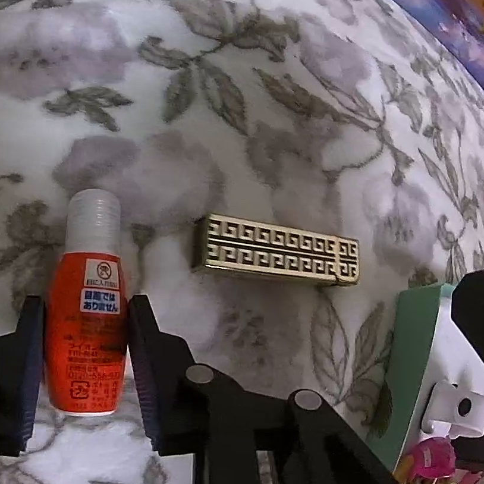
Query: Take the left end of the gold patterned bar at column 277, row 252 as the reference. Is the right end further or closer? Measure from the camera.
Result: further
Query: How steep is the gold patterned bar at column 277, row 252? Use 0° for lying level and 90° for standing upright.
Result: 1 degree
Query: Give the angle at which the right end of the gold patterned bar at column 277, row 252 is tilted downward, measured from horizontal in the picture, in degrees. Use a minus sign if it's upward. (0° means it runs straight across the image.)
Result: 8
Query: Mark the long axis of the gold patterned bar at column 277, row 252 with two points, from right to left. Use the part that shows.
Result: column 360, row 263 and column 193, row 241
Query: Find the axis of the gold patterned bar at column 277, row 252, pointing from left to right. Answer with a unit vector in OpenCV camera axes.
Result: (0.88, 0.13, 0.46)
